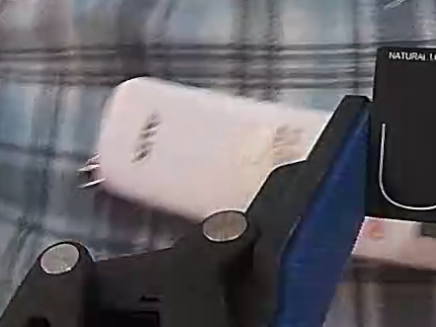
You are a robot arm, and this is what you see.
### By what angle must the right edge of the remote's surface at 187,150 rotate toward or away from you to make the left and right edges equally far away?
turn it away from me by 32 degrees

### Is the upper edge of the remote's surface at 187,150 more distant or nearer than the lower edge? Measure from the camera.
more distant

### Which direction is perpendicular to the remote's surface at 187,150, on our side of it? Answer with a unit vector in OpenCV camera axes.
(-0.48, -0.23, -0.85)

